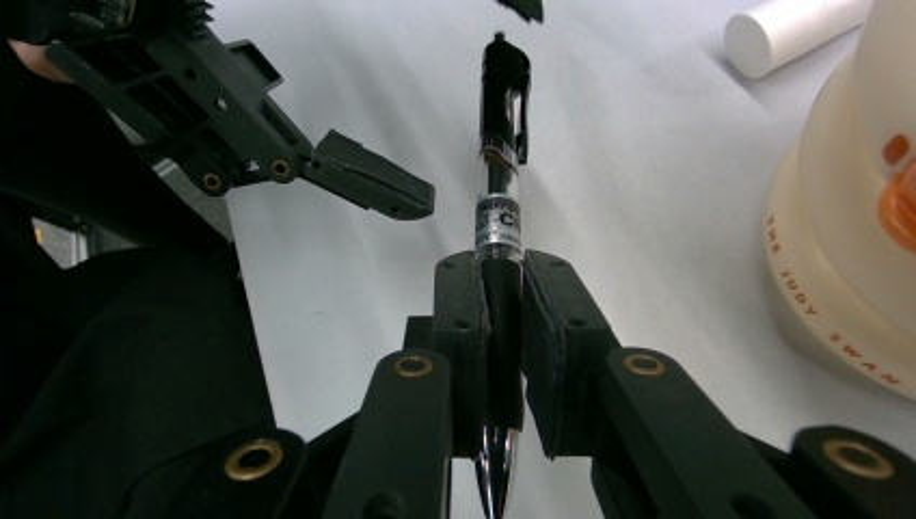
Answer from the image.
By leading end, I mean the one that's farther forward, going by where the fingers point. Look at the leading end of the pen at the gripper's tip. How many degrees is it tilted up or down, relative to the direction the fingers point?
44 deg up
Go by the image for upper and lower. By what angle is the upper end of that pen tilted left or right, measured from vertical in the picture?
0 deg
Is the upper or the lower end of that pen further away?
the upper end
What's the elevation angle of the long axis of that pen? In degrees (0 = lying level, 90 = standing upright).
6 deg
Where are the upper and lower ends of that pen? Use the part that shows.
column 503, row 33 and column 500, row 518
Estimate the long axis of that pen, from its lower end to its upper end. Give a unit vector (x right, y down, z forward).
(0.05, -0.89, 0.46)
